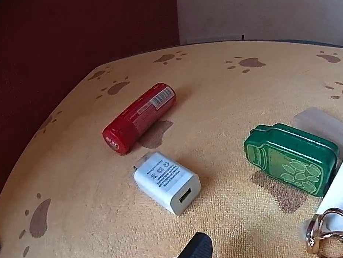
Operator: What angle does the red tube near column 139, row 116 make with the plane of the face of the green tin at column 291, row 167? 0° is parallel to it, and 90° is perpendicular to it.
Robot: 77 deg
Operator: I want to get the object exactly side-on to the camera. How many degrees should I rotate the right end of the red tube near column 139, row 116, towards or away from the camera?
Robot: turn it towards the camera by 32 deg
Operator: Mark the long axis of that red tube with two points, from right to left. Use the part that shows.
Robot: column 172, row 88 and column 109, row 147
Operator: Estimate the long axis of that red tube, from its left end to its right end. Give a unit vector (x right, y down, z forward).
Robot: (0.57, -0.59, 0.57)
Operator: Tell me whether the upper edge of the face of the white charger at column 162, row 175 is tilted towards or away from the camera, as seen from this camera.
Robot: away from the camera
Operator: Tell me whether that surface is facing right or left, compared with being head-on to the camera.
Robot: left
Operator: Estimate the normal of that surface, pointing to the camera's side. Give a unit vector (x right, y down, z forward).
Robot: (-0.24, -0.77, -0.59)
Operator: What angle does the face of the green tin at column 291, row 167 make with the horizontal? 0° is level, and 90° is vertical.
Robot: 84 deg
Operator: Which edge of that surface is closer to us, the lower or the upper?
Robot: the upper edge
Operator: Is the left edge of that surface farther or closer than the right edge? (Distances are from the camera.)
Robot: farther
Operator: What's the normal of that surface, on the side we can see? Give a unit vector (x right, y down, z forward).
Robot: (-0.69, 0.62, -0.38)
